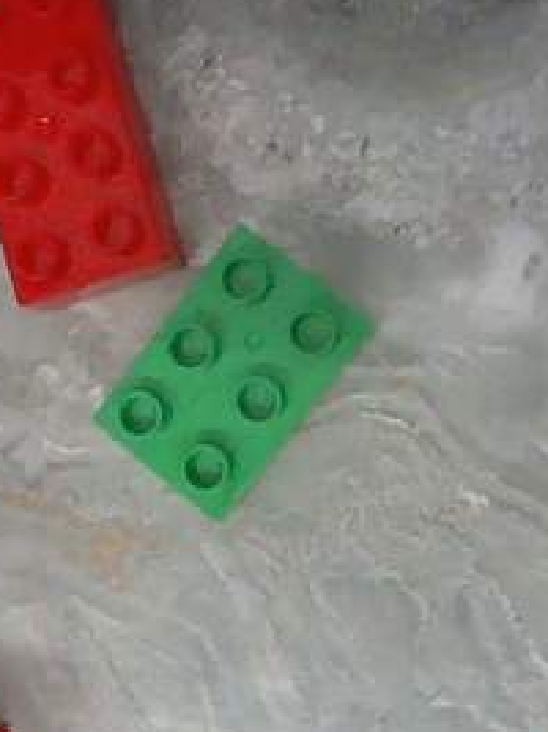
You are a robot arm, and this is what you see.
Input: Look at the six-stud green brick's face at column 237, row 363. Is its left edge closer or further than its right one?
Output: further
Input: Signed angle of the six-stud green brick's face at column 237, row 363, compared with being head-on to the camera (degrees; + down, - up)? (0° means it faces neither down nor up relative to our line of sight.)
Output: 0
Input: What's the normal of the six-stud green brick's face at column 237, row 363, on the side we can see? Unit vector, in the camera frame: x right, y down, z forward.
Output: x=-0.15, y=0.01, z=-0.99
